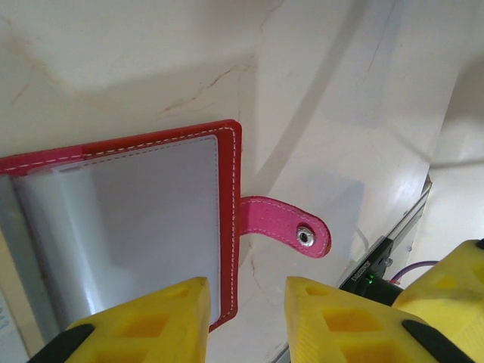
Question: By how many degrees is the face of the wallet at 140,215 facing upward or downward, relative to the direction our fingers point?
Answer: 0°

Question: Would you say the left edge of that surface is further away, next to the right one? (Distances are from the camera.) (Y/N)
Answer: N

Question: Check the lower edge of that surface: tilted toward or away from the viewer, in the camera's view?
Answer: Away from the viewer

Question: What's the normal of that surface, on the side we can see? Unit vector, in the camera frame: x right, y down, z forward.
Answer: (0.70, 0.29, -0.65)

